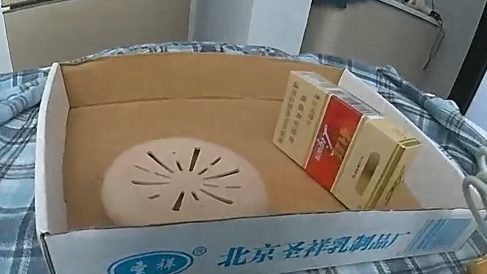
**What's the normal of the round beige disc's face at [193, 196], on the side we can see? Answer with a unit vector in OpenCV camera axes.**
(0.21, -0.85, -0.48)

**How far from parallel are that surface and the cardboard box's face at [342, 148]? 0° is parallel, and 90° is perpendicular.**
89°

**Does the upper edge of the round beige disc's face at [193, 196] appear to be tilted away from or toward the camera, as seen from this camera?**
Away

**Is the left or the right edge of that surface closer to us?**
Left

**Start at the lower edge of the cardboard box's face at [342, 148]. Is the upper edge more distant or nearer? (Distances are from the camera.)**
Nearer

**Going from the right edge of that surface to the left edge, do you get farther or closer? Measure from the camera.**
Farther

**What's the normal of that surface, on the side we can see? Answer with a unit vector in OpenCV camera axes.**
(-0.76, 0.17, -0.63)

